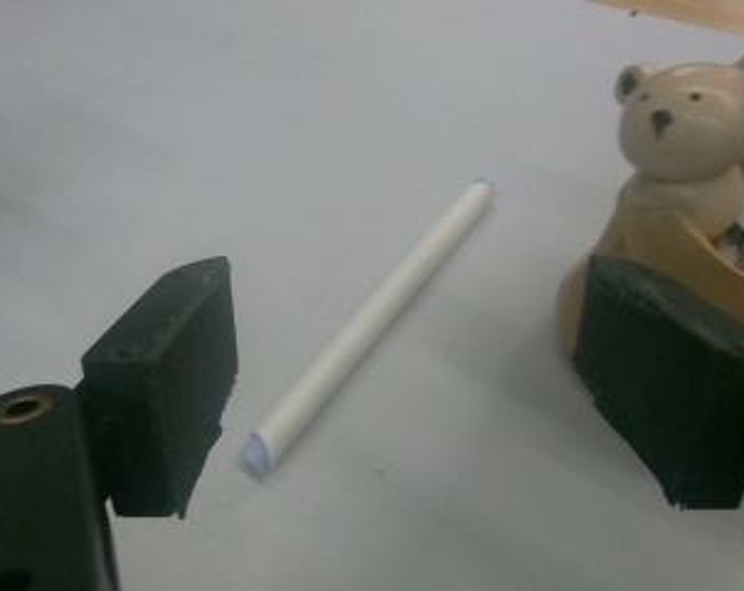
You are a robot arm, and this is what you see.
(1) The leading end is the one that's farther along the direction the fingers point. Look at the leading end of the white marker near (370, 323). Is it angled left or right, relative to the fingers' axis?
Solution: right
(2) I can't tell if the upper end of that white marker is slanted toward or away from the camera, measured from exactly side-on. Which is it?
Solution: away
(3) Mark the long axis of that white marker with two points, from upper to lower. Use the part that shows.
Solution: (490, 185) and (247, 464)
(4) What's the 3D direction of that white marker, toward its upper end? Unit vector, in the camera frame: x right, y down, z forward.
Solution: x=0.61, y=-0.69, z=0.39
